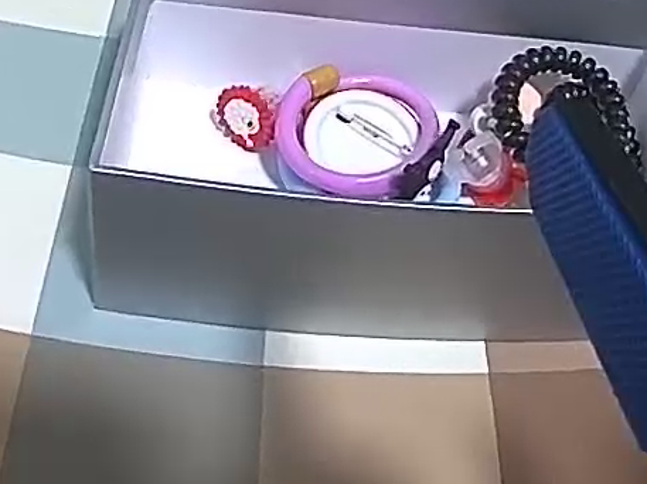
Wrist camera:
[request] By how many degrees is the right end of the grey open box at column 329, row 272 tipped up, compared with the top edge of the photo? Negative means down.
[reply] -5
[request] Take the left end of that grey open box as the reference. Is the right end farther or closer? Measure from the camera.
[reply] farther
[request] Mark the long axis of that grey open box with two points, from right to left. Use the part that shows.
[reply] column 585, row 284 and column 75, row 238
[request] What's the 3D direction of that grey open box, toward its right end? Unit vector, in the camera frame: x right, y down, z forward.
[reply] x=0.98, y=0.11, z=0.16
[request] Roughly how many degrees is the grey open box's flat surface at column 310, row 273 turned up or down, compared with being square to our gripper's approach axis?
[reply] 16° down
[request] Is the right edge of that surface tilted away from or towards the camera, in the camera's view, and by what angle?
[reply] 1° towards the camera
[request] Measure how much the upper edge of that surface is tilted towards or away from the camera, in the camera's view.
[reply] 56° towards the camera
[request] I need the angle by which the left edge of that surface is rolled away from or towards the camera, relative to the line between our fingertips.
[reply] 5° away from the camera
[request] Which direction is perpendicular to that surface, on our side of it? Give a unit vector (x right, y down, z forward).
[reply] x=0.00, y=0.81, z=-0.58
